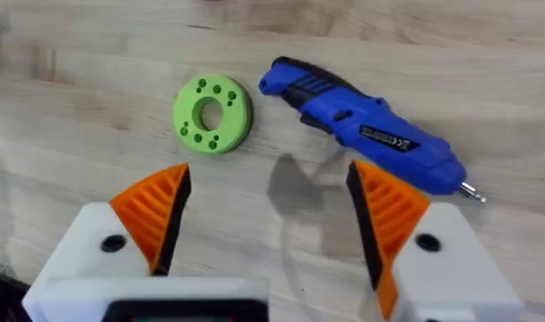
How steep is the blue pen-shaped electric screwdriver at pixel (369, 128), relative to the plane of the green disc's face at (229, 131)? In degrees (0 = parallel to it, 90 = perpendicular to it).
1 degree
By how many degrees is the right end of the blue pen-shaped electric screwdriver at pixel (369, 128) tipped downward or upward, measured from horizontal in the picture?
down by 33 degrees
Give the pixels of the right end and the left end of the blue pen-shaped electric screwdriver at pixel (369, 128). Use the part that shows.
(483, 203) and (271, 63)
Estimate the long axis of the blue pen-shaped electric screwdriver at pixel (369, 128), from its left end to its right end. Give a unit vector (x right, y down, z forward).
x=0.78, y=0.59, z=-0.21
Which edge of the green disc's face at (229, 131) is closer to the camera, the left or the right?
right
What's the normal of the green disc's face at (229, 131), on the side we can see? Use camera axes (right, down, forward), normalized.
x=-0.26, y=0.02, z=-0.97
